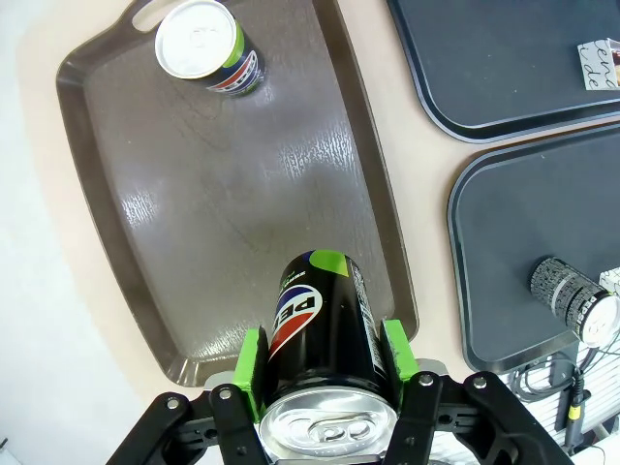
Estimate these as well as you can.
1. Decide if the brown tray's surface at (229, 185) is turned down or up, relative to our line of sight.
Down
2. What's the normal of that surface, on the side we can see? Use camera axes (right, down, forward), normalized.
(-0.04, 0.28, -0.96)
